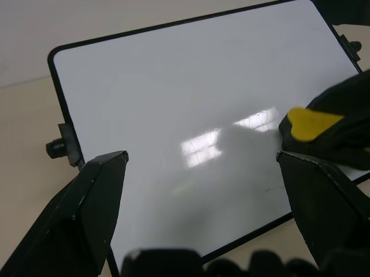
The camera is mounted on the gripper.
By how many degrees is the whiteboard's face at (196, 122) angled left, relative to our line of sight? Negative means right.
-10

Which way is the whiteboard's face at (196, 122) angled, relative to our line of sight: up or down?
Up

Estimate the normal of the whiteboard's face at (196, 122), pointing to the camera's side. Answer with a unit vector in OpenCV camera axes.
[0.11, -0.29, -0.95]

